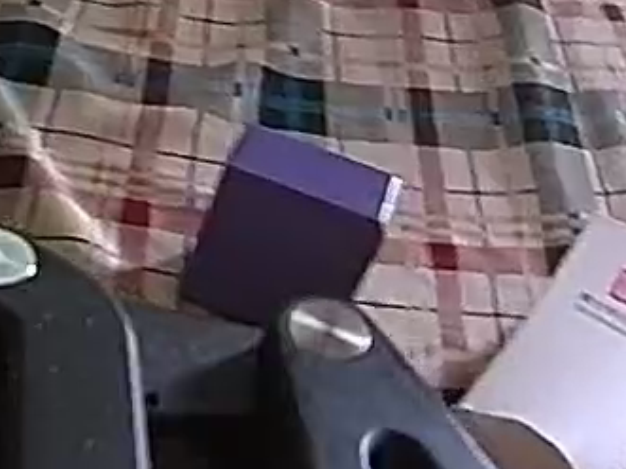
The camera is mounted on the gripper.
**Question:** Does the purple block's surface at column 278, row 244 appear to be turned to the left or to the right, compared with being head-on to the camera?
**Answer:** left

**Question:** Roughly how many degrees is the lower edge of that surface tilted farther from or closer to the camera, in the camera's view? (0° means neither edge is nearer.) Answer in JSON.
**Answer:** {"direction": "farther", "degrees": 35}

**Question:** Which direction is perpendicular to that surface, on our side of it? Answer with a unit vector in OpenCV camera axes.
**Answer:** (-0.17, 0.56, -0.81)

